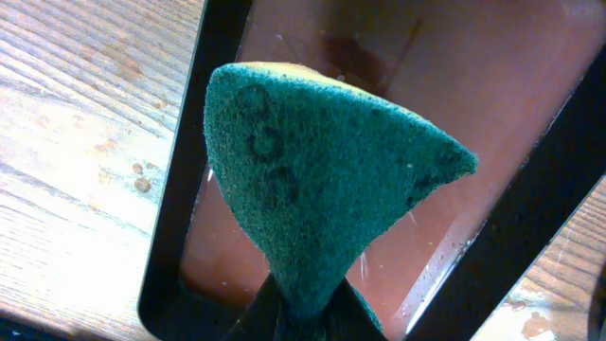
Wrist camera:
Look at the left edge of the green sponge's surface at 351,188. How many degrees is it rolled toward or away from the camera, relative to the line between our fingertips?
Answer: toward the camera by 4 degrees
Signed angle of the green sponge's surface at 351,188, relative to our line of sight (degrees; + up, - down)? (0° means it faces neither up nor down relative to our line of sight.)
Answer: -18
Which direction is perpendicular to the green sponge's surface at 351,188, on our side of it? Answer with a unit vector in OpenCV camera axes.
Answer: (0.07, 0.25, -0.96)
